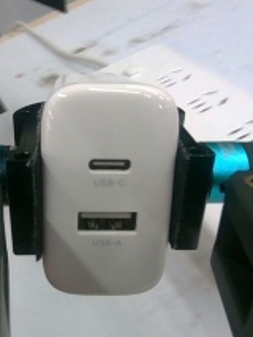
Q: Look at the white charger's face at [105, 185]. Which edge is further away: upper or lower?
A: lower
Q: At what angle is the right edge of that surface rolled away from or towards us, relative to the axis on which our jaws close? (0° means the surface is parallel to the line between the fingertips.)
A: 2 degrees towards
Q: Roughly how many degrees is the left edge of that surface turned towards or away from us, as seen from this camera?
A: 4 degrees towards
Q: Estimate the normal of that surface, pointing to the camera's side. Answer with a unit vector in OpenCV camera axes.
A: [0.13, 0.27, -0.96]
